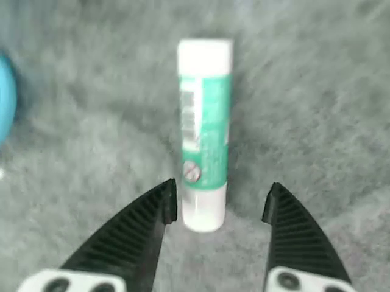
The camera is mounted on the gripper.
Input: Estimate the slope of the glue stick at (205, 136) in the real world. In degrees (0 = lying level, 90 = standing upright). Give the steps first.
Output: Ends: lower (205, 232); upper (206, 38)
Axis, upper to lower (right, down, forward): (0.02, 0.91, 0.42)
Up: (-0.04, 0.36, -0.93)
Result: 4°
